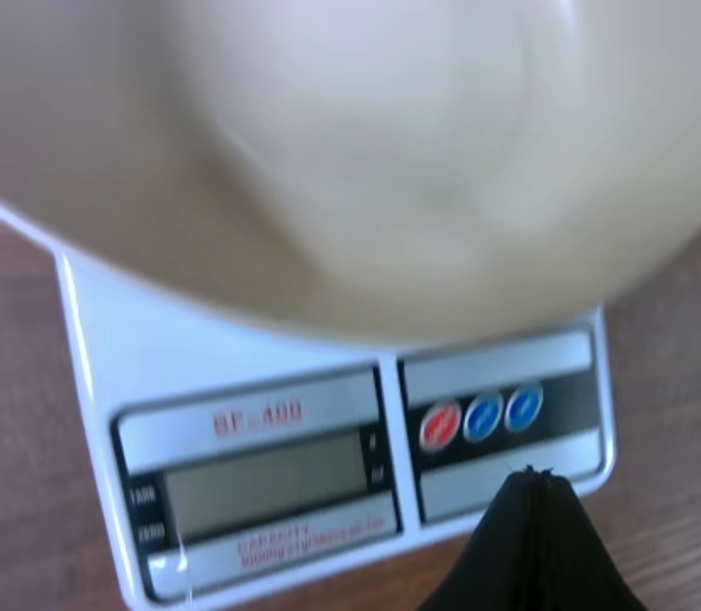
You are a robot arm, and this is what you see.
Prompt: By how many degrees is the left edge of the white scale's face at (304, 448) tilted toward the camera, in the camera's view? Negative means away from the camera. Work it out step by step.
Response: Normal (right, down, forward): [0.08, 0.05, -1.00]
Result: 1

